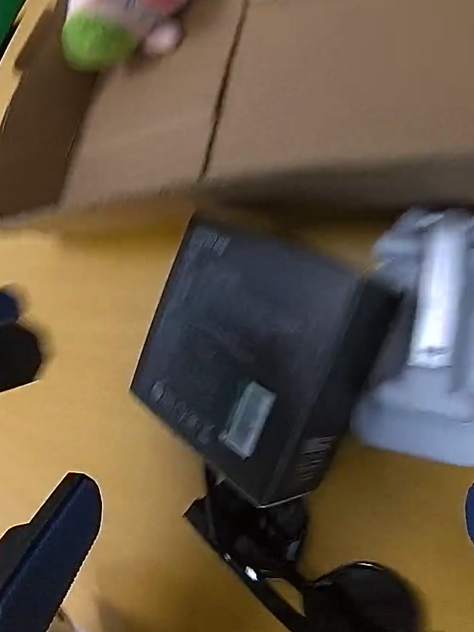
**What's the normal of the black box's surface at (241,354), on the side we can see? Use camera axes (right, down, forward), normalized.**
[-0.63, -0.13, -0.76]

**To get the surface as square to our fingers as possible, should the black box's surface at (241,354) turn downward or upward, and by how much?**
turn it downward by 20 degrees

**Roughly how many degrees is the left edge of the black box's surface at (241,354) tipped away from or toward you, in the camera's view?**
away from me by 39 degrees

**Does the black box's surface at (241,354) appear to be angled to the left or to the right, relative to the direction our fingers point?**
to the left

